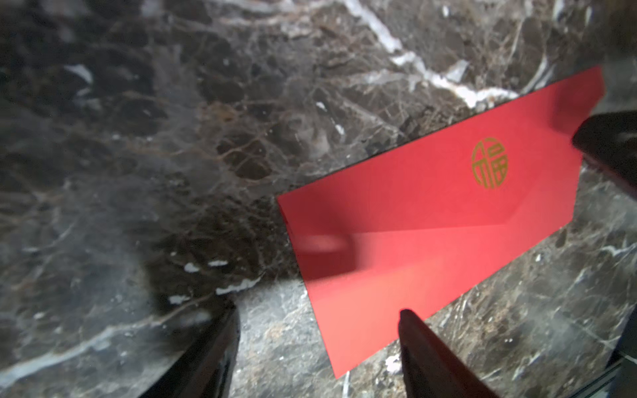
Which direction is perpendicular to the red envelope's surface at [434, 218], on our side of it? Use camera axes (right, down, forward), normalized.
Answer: x=0.37, y=0.29, z=-0.88
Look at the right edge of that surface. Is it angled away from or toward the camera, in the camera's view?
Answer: Away
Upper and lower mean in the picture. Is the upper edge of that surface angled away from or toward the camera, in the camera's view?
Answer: Toward
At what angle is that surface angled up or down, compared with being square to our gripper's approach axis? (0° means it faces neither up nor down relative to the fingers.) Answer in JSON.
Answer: {"direction": "up", "degrees": 10}
